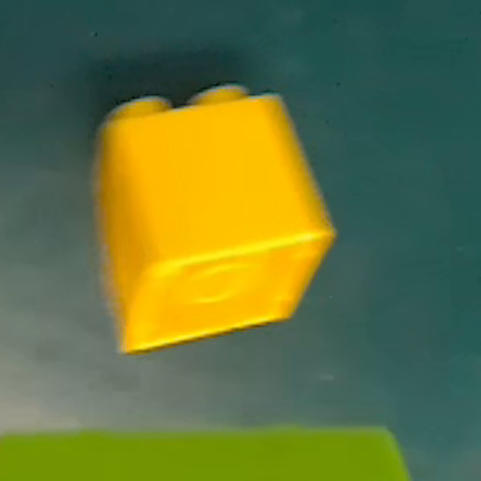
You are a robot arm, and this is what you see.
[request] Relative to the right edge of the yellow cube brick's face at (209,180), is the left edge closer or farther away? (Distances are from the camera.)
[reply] closer
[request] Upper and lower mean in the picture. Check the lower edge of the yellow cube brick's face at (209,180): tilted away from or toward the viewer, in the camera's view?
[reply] toward
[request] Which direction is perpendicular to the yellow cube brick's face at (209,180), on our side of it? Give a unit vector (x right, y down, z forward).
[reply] x=0.27, y=-0.39, z=-0.88
